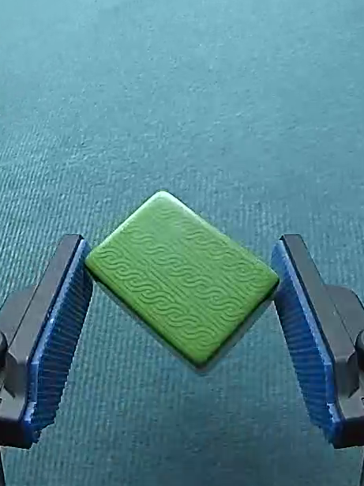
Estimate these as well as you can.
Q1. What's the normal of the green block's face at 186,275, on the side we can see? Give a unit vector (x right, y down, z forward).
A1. (-0.06, -0.41, -0.91)

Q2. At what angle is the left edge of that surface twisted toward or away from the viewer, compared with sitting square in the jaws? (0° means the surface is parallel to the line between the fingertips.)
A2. Away by 4 deg

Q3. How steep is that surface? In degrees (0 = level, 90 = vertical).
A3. 9 deg

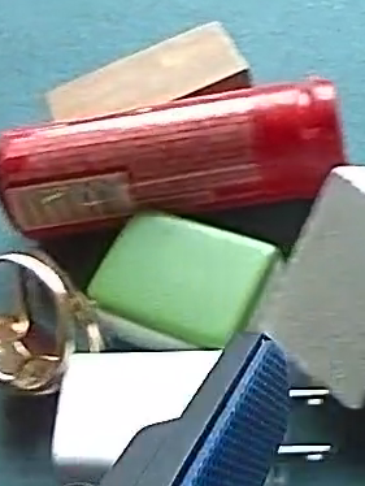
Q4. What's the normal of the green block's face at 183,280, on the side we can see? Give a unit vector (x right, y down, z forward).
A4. (-0.23, -0.56, -0.80)

